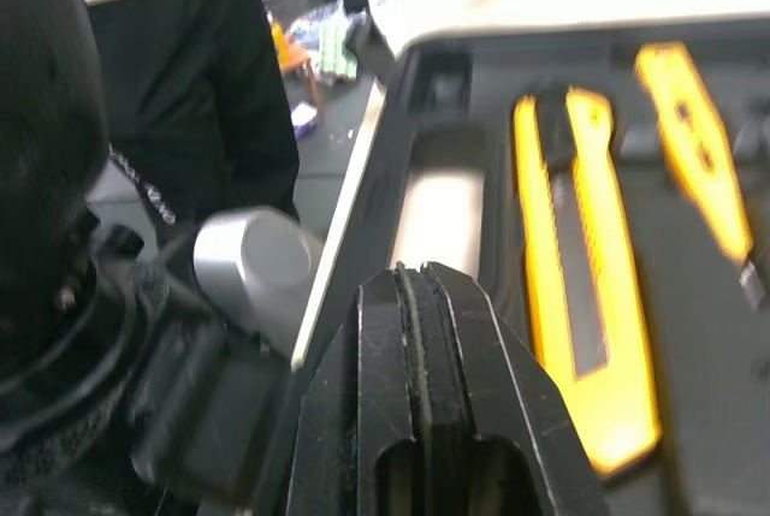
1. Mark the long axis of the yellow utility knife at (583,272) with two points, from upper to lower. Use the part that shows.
(554,89) and (614,475)
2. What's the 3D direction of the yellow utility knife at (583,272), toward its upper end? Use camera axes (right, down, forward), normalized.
x=0.13, y=-0.81, z=0.57
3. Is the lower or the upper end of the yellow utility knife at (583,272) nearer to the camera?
the lower end
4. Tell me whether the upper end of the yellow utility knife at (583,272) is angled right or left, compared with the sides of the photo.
left
